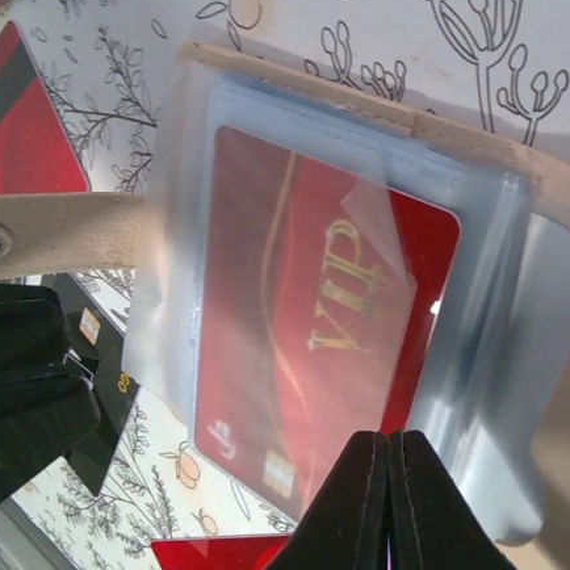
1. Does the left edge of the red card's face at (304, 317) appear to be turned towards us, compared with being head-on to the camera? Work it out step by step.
Normal (right, down, forward): [-0.65, 0.30, -0.70]
Result: no
